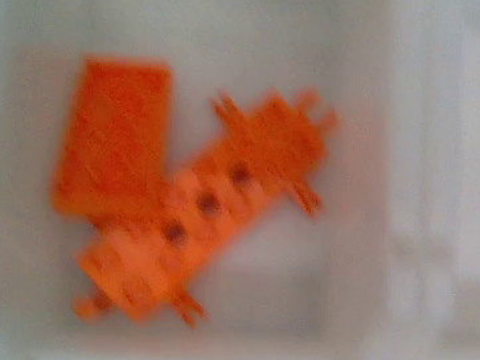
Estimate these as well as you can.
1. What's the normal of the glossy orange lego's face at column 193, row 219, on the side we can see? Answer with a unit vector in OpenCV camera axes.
(0.08, -0.17, -0.98)
